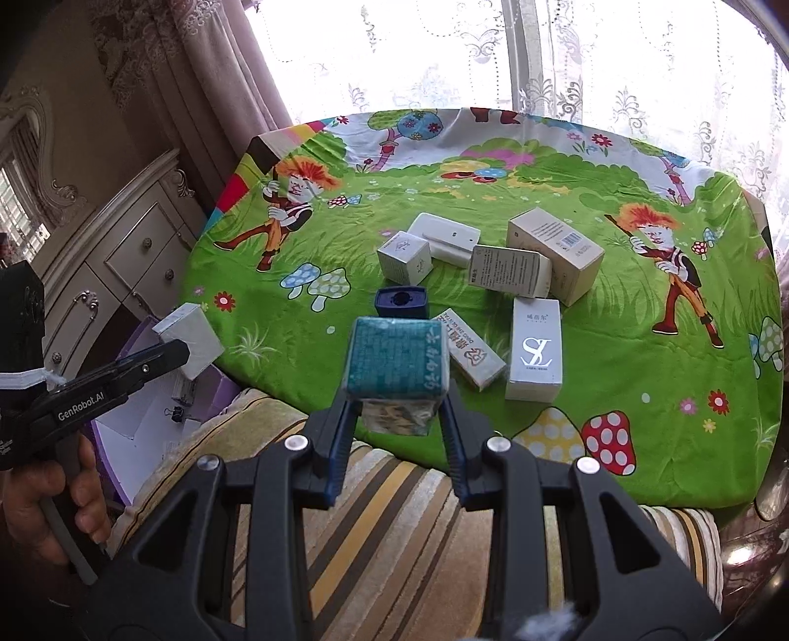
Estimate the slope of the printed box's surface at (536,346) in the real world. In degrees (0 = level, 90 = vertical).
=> 1 degree.
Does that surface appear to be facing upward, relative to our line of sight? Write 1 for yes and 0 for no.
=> 1
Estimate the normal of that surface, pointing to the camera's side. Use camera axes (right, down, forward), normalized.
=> (-0.21, -0.59, -0.78)
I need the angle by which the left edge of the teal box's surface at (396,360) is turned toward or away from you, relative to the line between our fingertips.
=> 4 degrees away.
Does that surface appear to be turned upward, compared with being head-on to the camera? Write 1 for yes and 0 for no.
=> 1
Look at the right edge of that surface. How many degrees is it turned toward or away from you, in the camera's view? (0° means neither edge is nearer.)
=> 5 degrees toward.
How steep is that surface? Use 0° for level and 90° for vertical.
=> 10 degrees.
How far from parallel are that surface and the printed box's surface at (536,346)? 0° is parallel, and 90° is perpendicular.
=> 11 degrees.
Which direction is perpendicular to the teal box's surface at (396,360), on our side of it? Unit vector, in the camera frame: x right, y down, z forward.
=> (-0.09, -0.48, -0.87)
